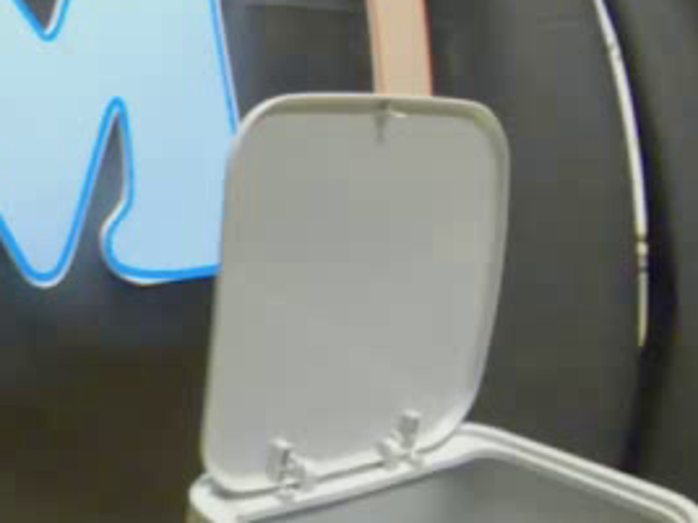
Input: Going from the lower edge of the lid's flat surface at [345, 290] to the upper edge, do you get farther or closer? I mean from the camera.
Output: closer
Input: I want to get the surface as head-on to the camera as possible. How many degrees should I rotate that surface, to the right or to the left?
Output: turn it 44° left
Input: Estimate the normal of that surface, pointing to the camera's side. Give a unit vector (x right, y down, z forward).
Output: x=0.68, y=0.17, z=-0.71
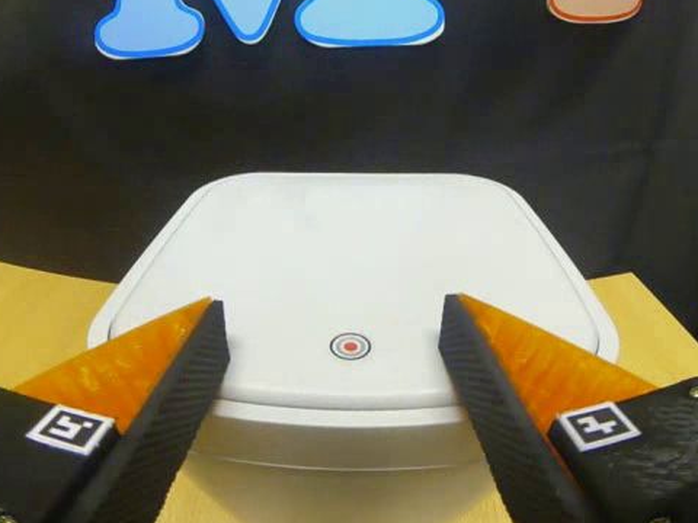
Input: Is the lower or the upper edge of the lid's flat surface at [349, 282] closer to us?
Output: lower
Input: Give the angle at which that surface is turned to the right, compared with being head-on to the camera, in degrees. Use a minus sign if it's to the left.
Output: 0
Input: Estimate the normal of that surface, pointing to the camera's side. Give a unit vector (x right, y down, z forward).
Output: x=-0.01, y=-0.78, z=-0.62
